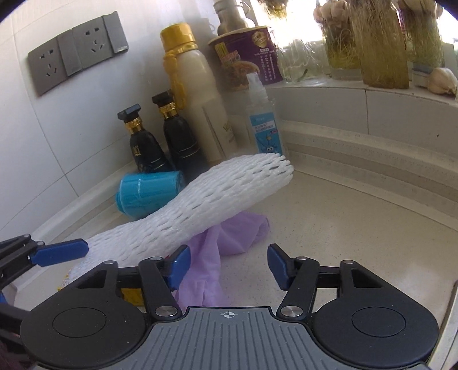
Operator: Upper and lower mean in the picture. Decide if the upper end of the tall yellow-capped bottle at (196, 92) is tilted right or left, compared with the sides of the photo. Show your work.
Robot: Ends: upper (168, 26); lower (224, 160)
Result: Left.
